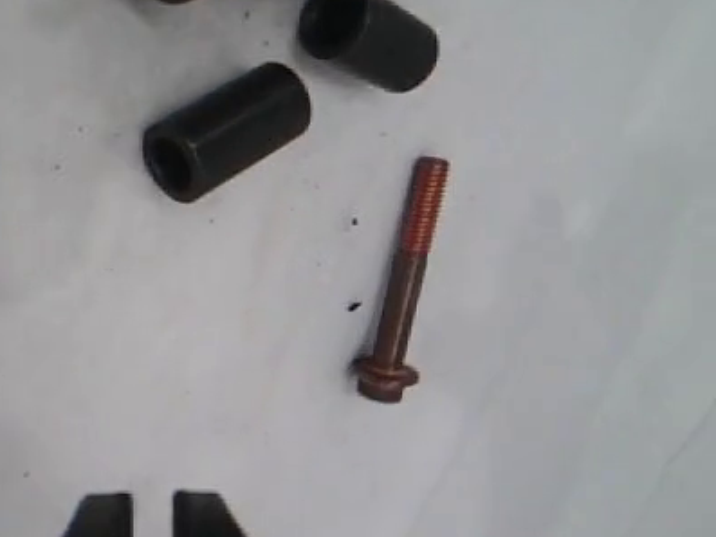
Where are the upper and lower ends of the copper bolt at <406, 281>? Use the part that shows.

<436, 158> and <377, 401>

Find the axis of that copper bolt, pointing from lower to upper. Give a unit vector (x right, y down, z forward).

x=0.20, y=-0.96, z=-0.22

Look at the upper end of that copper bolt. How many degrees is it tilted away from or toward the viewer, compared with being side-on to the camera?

13° toward the viewer.

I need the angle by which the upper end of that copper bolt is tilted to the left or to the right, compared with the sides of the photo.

14° to the right.

